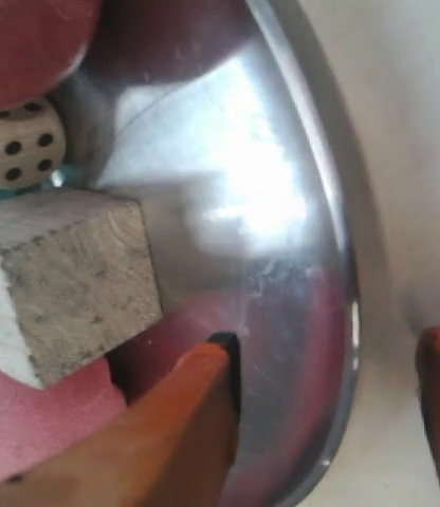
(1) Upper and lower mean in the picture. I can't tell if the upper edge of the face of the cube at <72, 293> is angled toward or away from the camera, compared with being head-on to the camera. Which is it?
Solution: toward
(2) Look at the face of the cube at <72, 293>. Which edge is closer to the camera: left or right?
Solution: left
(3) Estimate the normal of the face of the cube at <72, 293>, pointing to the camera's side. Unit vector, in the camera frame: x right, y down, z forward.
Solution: [0.71, 0.17, -0.69]
